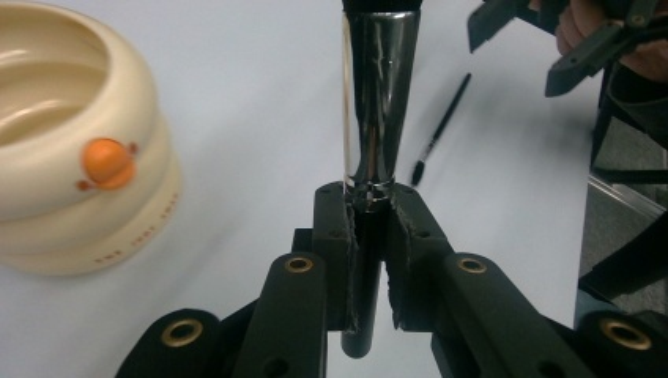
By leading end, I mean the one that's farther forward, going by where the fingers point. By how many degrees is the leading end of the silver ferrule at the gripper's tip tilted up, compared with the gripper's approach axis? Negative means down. -73
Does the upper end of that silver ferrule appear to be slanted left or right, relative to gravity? Left.
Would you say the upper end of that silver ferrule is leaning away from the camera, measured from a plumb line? Yes.
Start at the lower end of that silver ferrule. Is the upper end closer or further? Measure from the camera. Closer.
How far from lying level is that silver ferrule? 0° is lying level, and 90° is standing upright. 63°.
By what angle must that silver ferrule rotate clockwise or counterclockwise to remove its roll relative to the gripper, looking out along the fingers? Turn it 1° counterclockwise.
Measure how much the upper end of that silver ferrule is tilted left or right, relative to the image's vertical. 4° right.
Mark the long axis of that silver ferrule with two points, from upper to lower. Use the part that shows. [381, 10] and [365, 210]
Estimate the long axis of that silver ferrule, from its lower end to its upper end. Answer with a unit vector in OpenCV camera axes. (0.01, -0.82, -0.57)
